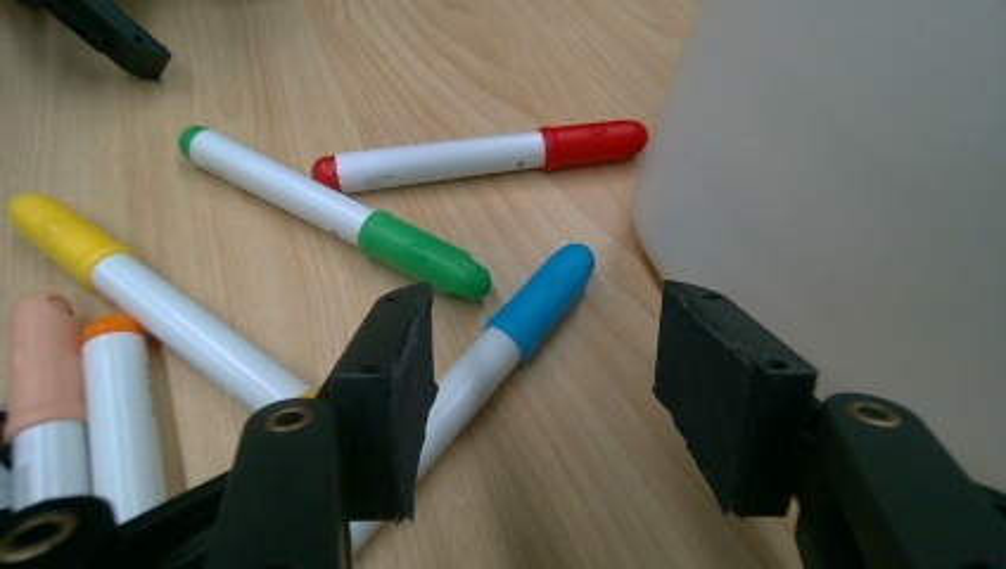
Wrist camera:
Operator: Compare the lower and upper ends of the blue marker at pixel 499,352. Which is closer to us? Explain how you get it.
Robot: Ends: upper 586,247; lower 406,462
Axis, lower to upper (right, down, forward): [0.61, -0.67, 0.42]
Result: lower
